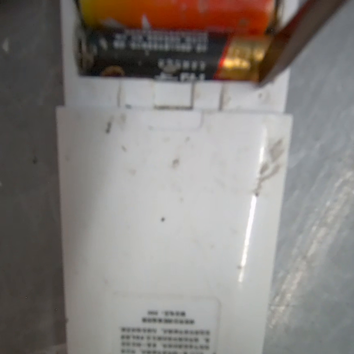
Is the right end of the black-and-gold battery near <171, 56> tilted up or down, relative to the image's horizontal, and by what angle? 2° down
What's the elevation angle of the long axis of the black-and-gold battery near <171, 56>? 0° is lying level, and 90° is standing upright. 1°
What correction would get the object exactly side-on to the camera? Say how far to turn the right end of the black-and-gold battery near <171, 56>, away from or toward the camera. turn it 2° away from the camera
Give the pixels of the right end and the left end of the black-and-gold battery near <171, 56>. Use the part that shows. <266, 59> and <77, 53>
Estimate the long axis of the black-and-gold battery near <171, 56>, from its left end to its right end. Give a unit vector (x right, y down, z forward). (1.00, 0.05, 0.00)
